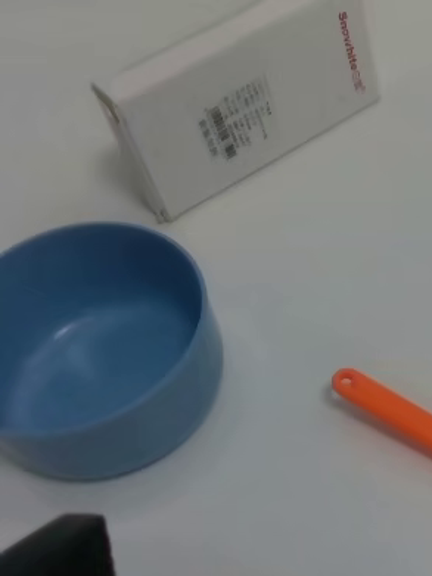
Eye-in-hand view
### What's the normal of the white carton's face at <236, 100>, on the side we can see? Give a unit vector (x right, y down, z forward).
[0.50, 0.51, -0.70]

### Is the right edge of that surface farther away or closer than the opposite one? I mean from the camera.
farther away

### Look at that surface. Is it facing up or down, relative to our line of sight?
down

